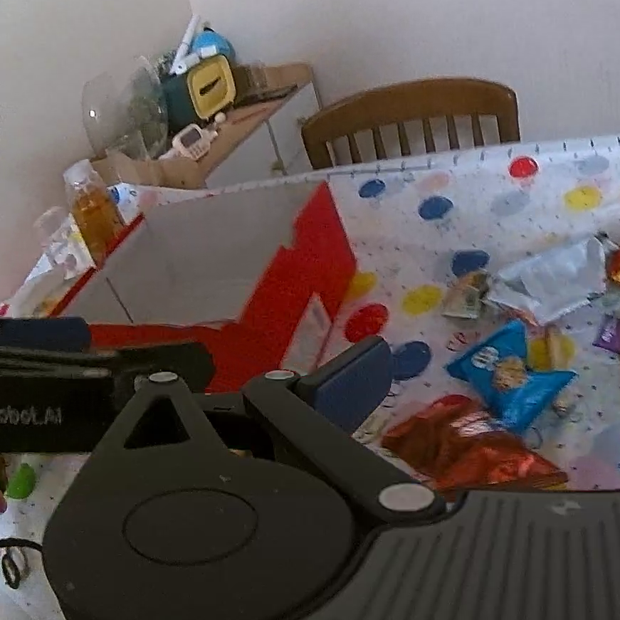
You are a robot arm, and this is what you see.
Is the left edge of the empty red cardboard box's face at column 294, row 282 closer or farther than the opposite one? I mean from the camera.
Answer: closer
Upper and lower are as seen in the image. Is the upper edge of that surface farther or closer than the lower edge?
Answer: farther
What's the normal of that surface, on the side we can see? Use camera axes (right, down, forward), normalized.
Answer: (0.87, -0.08, -0.49)
